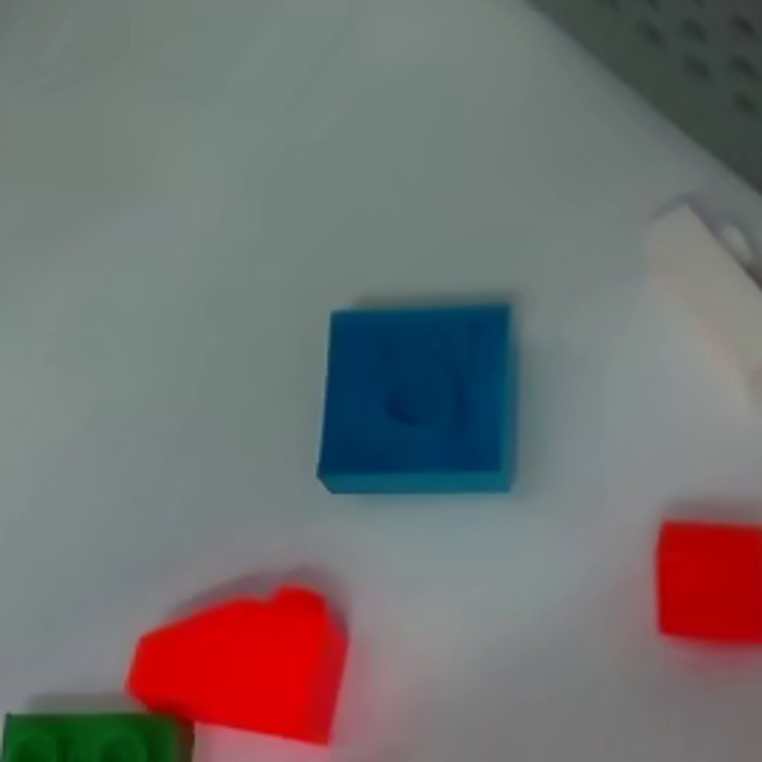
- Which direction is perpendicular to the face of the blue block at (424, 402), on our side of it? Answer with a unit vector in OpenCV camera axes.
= [-0.24, -0.42, -0.88]
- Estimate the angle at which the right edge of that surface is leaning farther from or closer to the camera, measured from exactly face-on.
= 14 deg closer to the camera.
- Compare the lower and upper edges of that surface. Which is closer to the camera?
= The lower edge.
